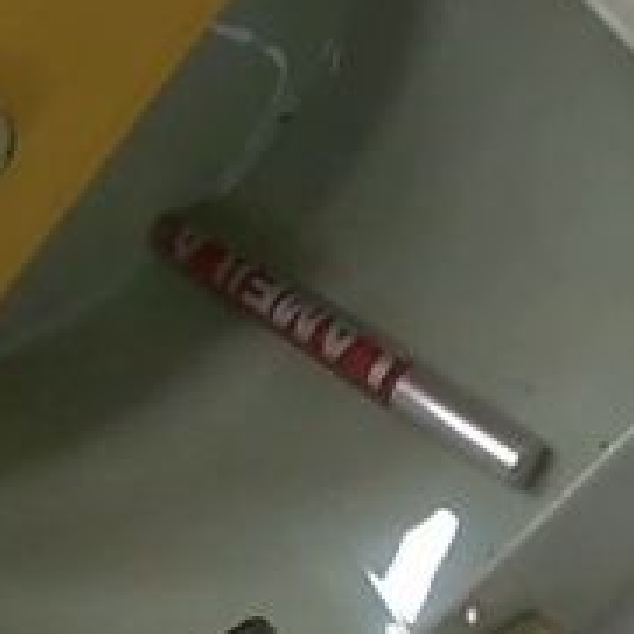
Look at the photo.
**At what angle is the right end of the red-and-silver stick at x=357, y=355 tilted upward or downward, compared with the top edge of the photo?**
down by 32 degrees

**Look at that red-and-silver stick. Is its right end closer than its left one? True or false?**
true

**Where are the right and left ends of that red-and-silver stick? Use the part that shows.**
x=544, y=474 and x=159, y=229

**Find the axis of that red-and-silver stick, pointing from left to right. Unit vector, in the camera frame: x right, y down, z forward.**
[0.69, 0.43, -0.58]

